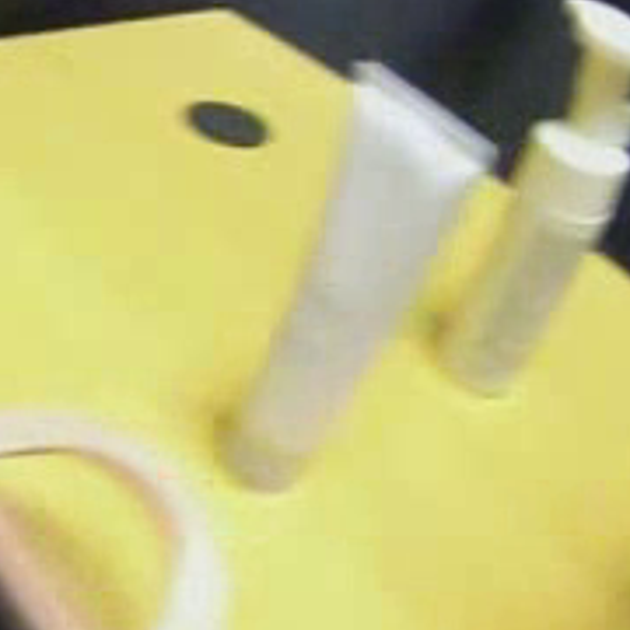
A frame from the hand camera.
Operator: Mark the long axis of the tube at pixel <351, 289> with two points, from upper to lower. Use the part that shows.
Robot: <436, 87> and <243, 483>
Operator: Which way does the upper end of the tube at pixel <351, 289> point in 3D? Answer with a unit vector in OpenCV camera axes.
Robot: x=0.36, y=-0.76, z=-0.54
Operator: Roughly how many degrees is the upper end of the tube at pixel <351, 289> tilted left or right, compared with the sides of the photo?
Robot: 26° right
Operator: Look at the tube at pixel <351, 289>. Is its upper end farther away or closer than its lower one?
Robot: closer
